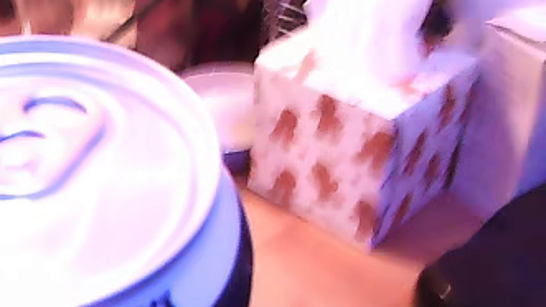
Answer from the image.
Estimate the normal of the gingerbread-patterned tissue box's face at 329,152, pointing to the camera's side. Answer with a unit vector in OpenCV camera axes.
(-0.63, 0.46, -0.62)
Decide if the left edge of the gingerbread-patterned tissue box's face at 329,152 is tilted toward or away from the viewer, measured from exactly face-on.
away
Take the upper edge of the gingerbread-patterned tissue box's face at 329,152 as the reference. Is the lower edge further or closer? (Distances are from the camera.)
further
